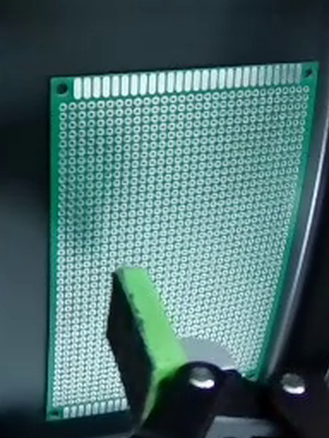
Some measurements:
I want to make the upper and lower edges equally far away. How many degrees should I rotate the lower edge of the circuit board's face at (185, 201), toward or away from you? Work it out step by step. Normal (right, down, forward): [0.36, 0.48, -0.80]
Result: turn it toward me by 29 degrees
